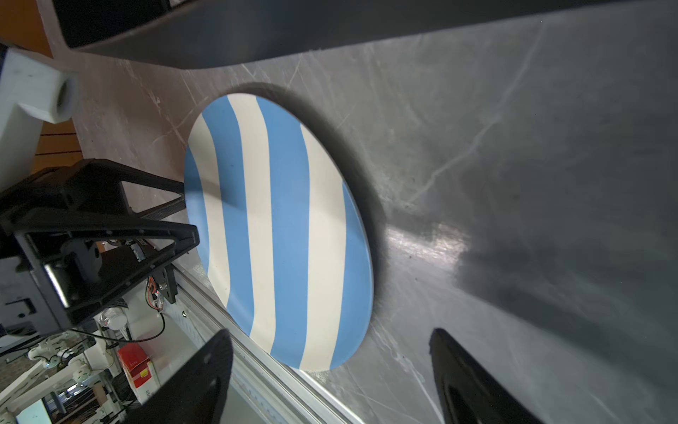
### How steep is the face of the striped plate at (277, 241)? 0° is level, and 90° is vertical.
0°

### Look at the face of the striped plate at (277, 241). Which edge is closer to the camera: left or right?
the right edge

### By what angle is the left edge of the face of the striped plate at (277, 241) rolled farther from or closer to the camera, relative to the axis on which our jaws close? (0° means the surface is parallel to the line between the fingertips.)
farther from the camera by 36°

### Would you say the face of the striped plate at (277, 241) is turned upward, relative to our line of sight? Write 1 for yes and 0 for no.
0

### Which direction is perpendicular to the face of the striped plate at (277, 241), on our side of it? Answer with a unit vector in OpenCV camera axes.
(-0.55, 0.29, -0.78)

